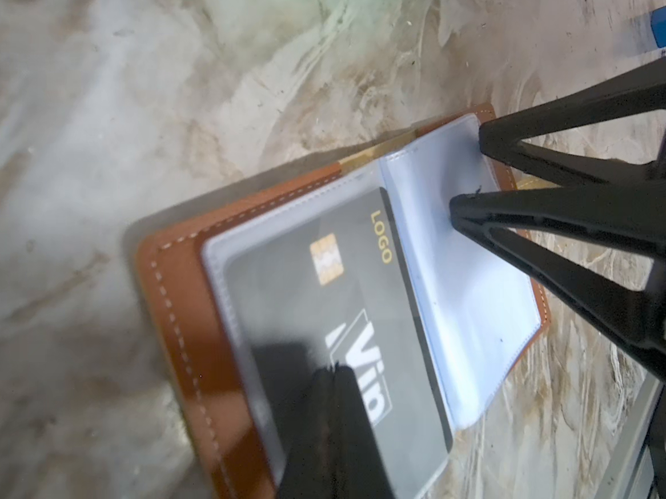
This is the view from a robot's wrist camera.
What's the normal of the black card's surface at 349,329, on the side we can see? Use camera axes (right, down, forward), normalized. [0.62, 0.01, -0.79]
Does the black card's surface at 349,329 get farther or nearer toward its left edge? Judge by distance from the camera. Nearer
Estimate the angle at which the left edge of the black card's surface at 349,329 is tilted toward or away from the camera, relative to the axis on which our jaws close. 38° toward
